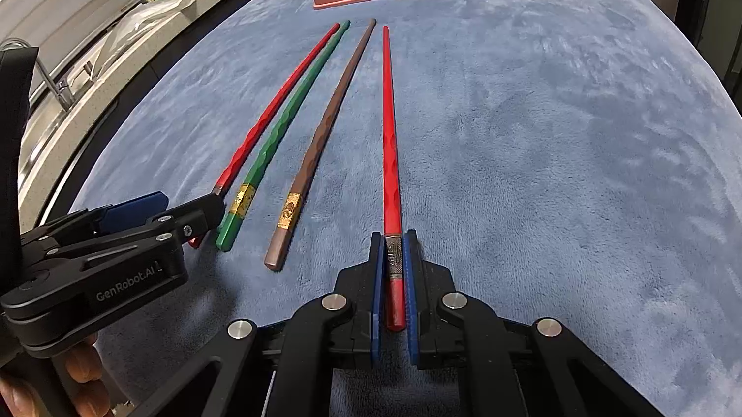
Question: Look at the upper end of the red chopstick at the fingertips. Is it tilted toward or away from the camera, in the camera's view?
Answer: Away

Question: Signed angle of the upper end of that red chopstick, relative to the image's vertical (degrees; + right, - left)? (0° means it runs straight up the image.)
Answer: -2

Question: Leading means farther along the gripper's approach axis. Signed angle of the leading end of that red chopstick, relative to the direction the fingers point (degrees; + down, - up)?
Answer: -34

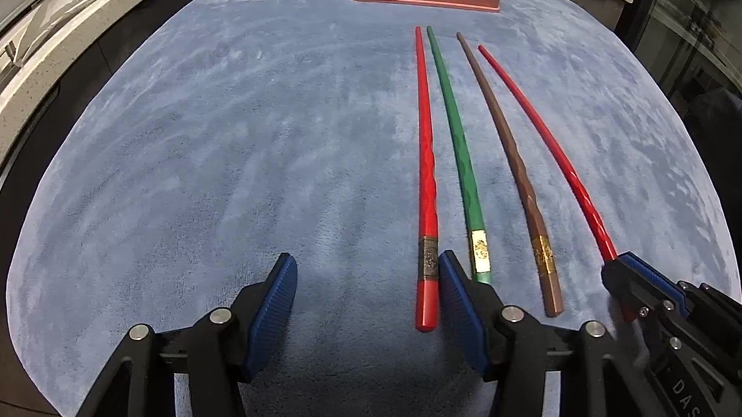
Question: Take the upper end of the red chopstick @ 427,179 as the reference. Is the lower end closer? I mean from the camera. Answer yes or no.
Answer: Yes

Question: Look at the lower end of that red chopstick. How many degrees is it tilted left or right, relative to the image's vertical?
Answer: Right by 2 degrees

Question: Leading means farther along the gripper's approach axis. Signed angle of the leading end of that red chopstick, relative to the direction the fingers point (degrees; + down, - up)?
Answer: -38

